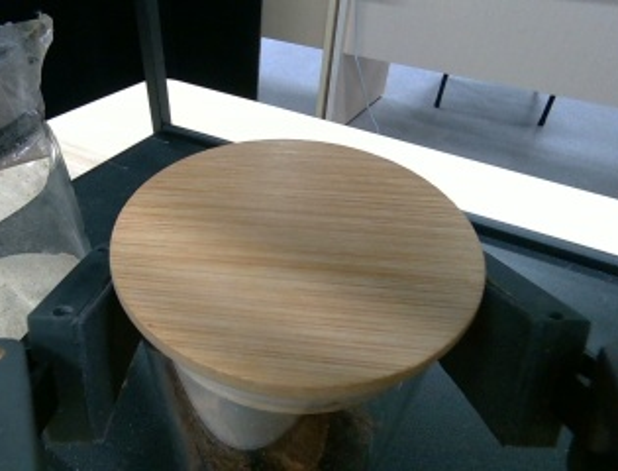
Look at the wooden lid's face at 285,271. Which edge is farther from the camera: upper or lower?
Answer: Upper
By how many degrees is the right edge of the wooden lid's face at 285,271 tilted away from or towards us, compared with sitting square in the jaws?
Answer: 1° towards
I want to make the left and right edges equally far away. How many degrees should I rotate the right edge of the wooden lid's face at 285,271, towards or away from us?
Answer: Turn it 5° towards us
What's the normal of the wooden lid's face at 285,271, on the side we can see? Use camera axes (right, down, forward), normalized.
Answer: x=0.10, y=-0.75, z=-0.66
